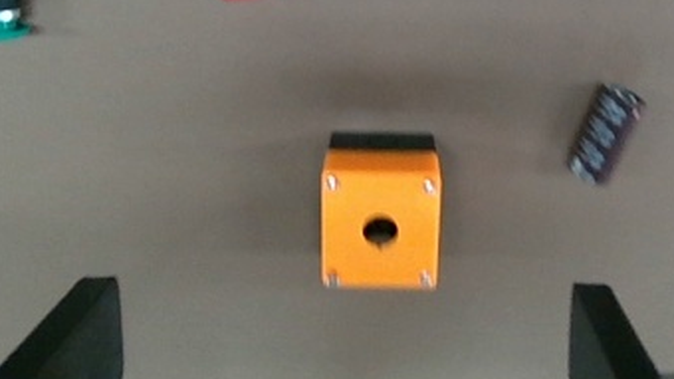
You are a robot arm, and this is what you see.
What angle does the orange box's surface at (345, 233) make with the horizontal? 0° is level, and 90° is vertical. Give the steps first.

Normal (right, down, forward): [-0.04, 0.44, -0.90]
Up: [-0.05, 0.48, -0.88]
Result: 2°

